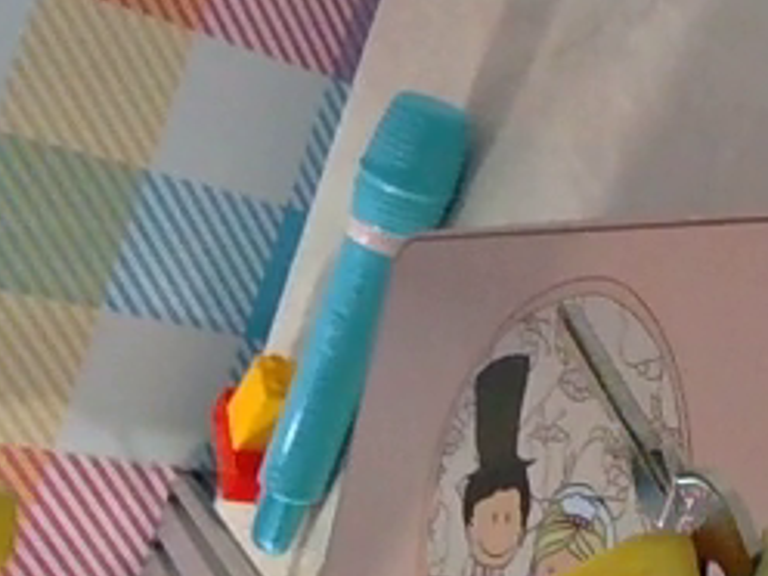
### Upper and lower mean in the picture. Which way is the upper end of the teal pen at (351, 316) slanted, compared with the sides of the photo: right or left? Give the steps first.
Ends: upper (431, 97); lower (265, 552)
Result: Right.

